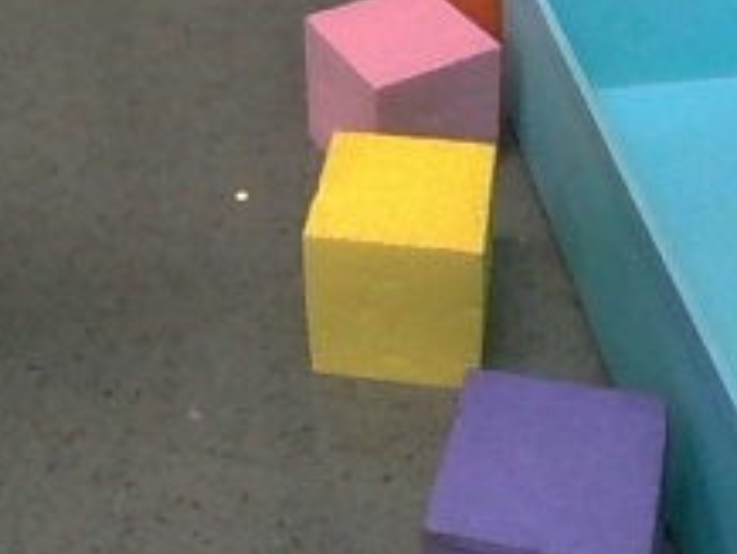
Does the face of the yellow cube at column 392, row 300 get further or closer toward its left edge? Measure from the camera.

further

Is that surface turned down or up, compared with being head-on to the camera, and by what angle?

down by 43 deg

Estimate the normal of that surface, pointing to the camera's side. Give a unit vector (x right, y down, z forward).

x=-0.18, y=0.66, z=-0.73

